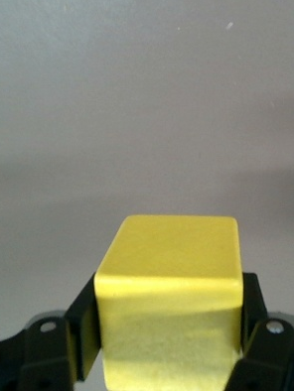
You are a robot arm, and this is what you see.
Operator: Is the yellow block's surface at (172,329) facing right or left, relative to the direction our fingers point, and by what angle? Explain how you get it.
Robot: Normal (right, down, forward): x=-0.20, y=0.32, z=-0.93
Fingers: x=0.13, y=-0.22, z=0.97
Result: 4° left.
